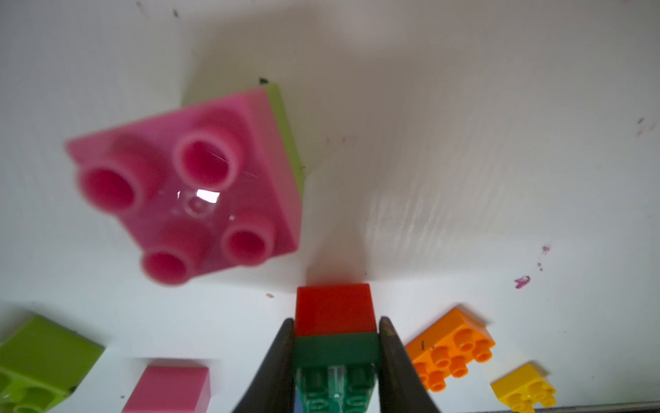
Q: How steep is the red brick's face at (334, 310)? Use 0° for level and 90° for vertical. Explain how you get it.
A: Normal (right, down, forward): (0.02, -0.79, -0.61)
Up: (0.09, 0.48, -0.87)
Result: 81 deg.
